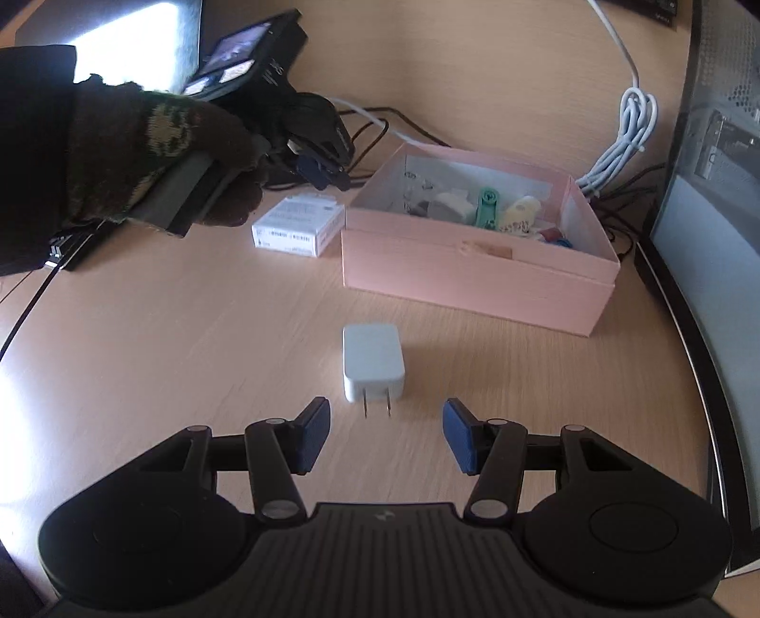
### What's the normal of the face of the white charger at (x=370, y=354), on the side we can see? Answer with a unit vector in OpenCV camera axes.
x=0.02, y=-0.74, z=-0.68

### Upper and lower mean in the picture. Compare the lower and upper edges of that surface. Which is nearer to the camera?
Lower

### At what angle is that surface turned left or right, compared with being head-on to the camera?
0 degrees

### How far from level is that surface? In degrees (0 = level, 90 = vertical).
0 degrees

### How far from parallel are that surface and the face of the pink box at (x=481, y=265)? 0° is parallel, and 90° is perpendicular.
87 degrees

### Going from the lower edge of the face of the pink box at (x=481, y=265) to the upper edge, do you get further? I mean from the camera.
No

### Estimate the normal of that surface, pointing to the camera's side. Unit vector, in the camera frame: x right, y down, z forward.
x=-0.27, y=0.61, z=-0.75

